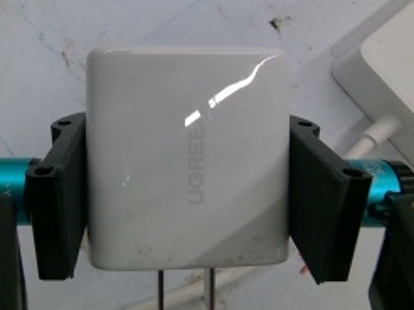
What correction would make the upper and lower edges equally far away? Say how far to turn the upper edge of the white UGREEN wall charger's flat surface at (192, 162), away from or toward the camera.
turn it 5° away from the camera
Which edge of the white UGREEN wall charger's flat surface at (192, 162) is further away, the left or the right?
the right edge
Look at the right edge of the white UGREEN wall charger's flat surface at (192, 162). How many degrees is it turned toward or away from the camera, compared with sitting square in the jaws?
5° away from the camera
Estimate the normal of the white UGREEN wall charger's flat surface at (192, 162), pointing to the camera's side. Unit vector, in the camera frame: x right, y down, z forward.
(0.24, 0.06, -0.97)
